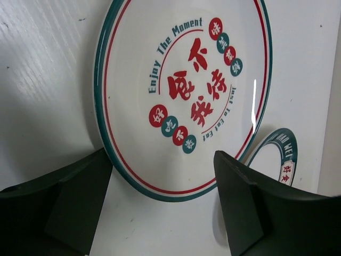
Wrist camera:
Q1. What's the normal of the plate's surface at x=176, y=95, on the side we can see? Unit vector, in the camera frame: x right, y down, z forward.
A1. x=0.65, y=0.23, z=-0.73

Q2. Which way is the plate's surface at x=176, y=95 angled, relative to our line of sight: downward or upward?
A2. down

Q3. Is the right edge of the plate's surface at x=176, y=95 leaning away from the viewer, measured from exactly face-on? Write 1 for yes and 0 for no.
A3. 1

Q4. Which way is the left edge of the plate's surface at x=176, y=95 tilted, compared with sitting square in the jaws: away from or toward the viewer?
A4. toward

